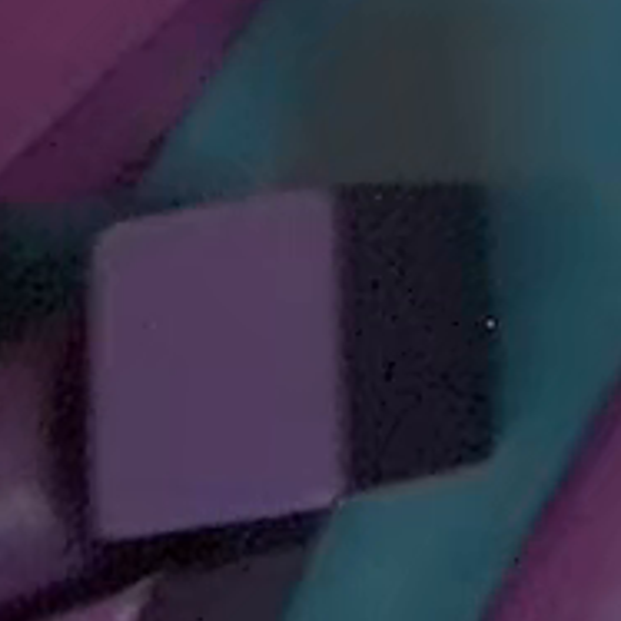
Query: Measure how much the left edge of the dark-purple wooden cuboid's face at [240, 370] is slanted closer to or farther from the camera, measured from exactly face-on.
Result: Farther by 32 degrees.
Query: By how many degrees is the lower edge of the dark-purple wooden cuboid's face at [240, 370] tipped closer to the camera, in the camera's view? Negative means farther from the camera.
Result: -4
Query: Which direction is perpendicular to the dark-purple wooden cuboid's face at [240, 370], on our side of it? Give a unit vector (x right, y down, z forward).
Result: [-0.51, 0.04, -0.86]
